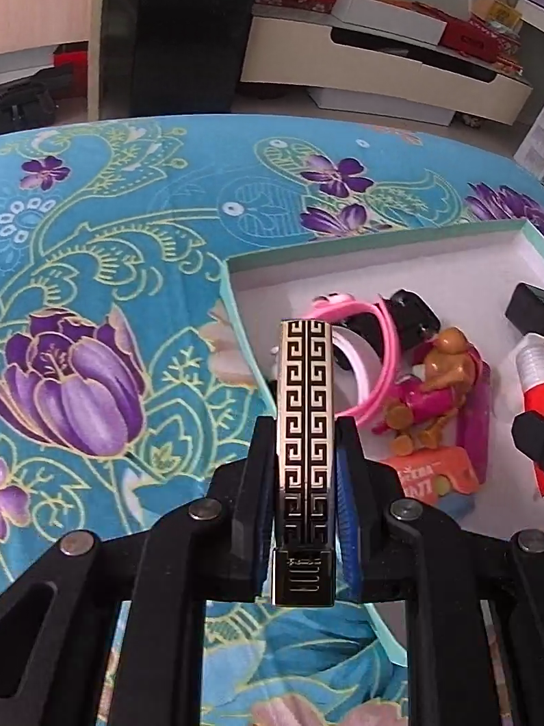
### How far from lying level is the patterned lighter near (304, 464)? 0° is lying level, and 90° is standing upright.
13 deg

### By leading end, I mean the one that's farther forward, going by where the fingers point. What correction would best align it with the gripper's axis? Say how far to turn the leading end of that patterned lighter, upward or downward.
turn it down by 52 deg

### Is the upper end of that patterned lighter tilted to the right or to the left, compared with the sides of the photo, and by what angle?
right by 1 deg

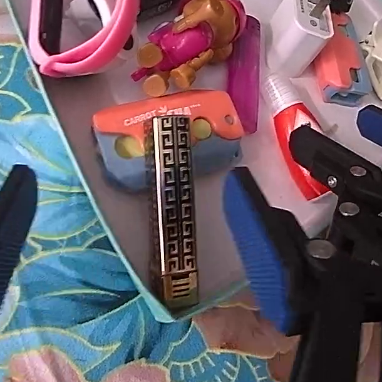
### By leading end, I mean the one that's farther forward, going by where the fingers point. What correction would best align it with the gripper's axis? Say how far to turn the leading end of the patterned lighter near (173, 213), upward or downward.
turn it down by 62 deg

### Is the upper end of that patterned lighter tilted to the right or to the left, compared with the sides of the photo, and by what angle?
0 deg

